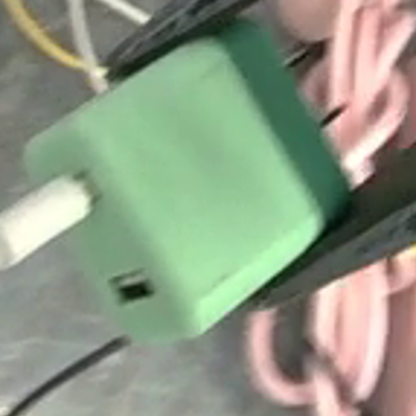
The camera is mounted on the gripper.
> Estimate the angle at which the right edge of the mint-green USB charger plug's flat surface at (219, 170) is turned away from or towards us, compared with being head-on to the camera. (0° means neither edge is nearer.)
away by 32°
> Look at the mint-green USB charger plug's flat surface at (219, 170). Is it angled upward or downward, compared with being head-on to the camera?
up
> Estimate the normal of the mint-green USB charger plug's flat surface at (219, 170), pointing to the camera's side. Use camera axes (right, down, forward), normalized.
x=0.52, y=-0.17, z=-0.84
